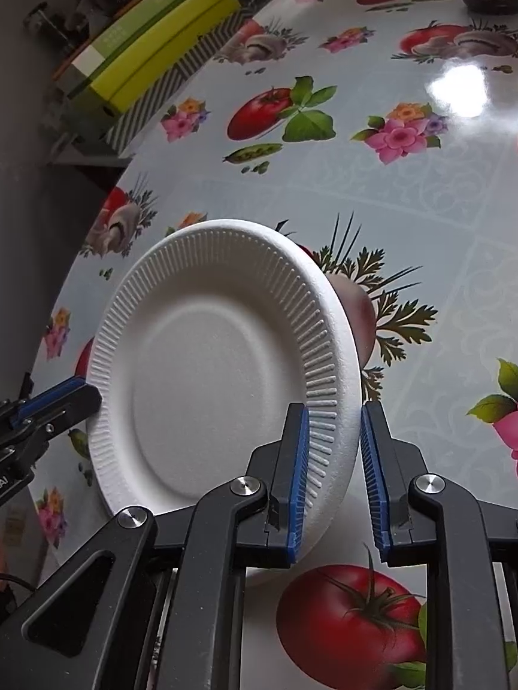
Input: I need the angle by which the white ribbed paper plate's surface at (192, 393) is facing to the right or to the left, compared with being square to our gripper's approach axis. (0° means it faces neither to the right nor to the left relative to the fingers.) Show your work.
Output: Normal (right, down, forward): [-0.52, -0.20, -0.83]
Fingers: [0.18, -0.32, 0.93]
Result: 25° to the left.
